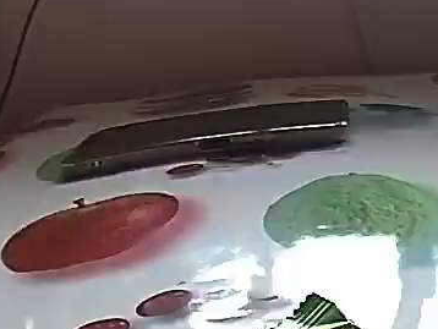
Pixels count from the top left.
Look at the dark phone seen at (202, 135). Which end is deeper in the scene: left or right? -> The left end.
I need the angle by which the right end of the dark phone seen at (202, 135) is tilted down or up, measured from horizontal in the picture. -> Up by 8°.
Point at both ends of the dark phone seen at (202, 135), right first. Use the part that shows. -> (350, 122) and (56, 161)
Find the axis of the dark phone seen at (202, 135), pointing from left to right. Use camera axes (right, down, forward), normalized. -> (0.98, -0.10, -0.16)
